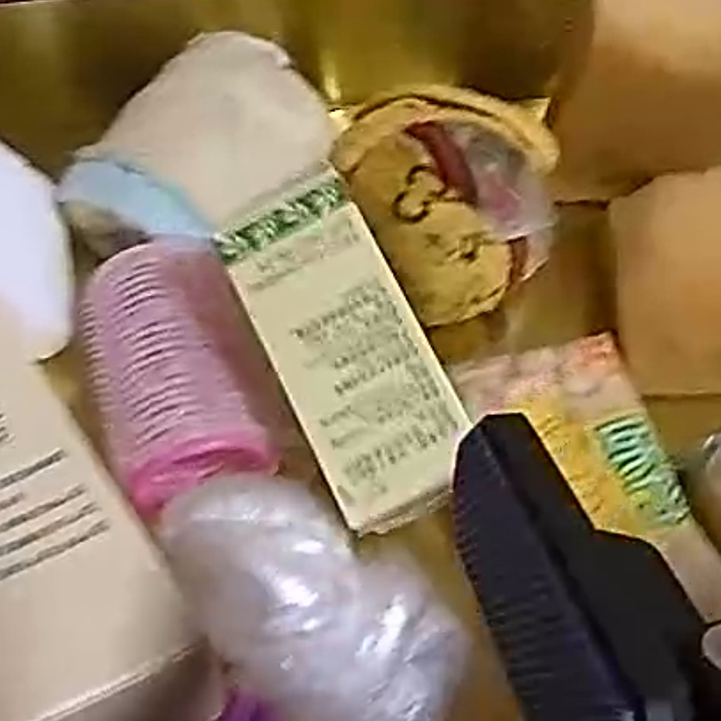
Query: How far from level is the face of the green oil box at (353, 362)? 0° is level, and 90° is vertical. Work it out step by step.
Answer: Normal (right, down, forward): x=-0.10, y=-0.19, z=-0.98
Up: x=0.10, y=-0.59, z=-0.80
Result: 28°
